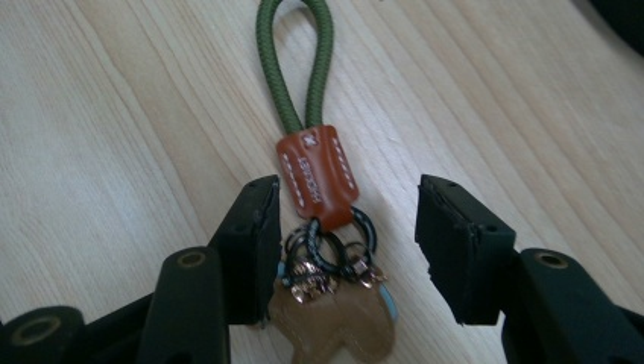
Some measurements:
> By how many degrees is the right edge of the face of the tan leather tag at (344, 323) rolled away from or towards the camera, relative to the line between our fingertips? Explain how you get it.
Normal (right, down, forward): [-0.02, -0.05, -1.00]
Line between the fingertips: [1.00, 0.01, 0.01]
Result: 2 degrees towards
